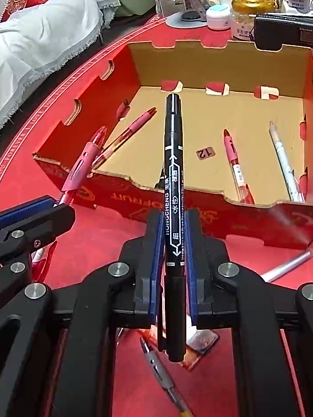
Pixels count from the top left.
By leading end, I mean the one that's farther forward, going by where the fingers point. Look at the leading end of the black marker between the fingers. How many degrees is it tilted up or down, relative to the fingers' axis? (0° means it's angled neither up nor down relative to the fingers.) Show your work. Ends: upper (x=172, y=93); lower (x=176, y=361)
Axis, lower to upper (right, down, forward): x=0.01, y=-0.97, z=0.25
Fingers: x=0.06, y=-0.47, z=0.88
Result: Up by 48°
